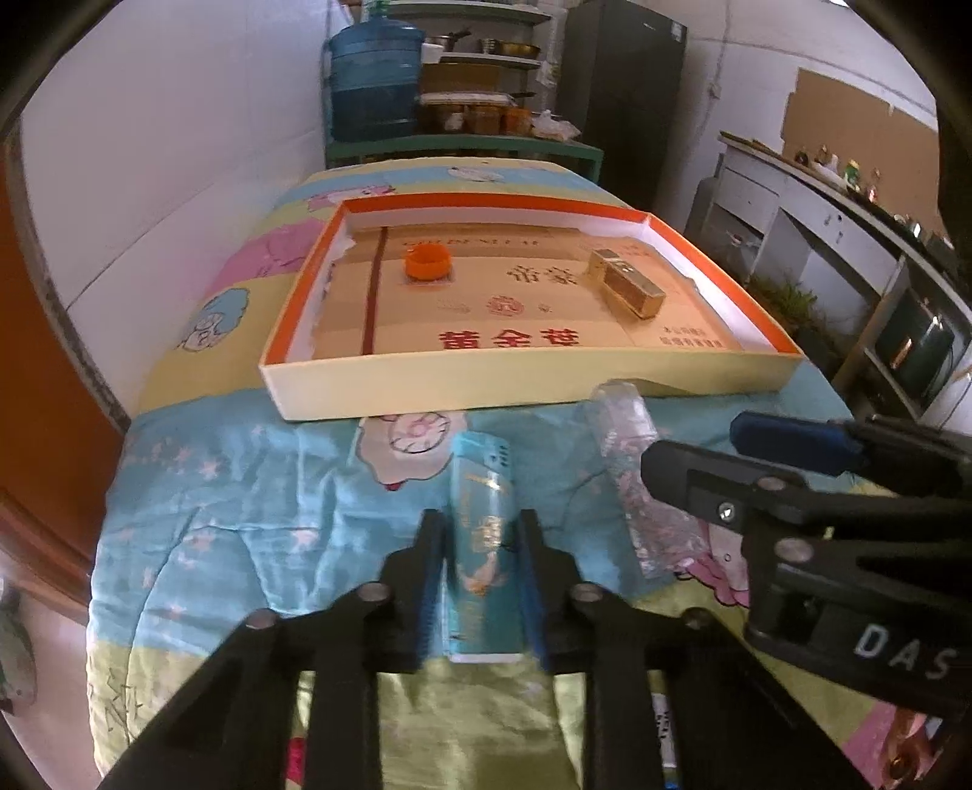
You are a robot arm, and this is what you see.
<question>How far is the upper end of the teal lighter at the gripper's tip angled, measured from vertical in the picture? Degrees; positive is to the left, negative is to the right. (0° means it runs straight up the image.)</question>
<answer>1</answer>
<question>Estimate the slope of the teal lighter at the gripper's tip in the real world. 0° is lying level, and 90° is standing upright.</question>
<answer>6°</answer>
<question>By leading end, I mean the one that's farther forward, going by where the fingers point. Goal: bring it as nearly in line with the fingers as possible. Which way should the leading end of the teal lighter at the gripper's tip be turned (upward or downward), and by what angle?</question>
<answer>turn it downward by 41°</answer>
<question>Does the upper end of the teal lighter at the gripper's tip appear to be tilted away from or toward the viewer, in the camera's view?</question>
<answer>away from the viewer</answer>
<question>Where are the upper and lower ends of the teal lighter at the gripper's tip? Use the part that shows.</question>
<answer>(480, 431) and (483, 662)</answer>
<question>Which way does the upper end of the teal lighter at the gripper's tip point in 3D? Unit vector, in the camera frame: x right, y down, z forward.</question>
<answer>[-0.02, -0.79, 0.62]</answer>
